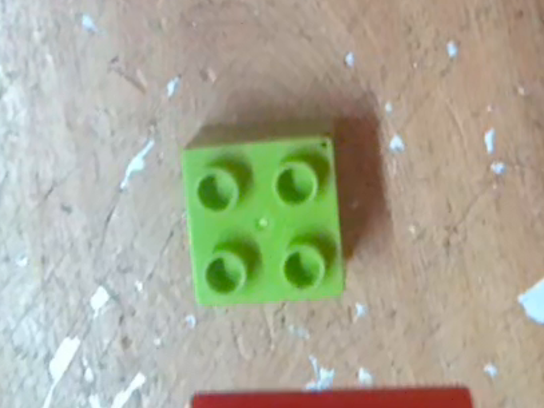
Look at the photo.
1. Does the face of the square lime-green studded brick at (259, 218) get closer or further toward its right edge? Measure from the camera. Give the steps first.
Normal (right, down, forward): x=-0.14, y=0.22, z=-0.96
Result: Closer.
